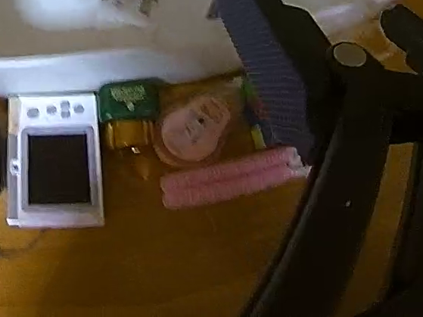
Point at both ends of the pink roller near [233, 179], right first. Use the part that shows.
[305, 157] and [161, 195]
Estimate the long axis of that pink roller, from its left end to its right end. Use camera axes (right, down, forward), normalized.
x=0.95, y=-0.19, z=0.26
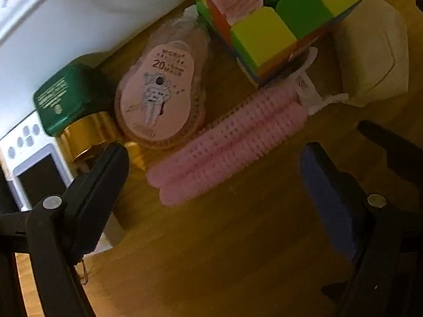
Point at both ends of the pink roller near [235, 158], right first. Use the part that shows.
[305, 108] and [161, 203]
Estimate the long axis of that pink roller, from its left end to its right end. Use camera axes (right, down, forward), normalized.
x=0.82, y=-0.54, z=-0.18
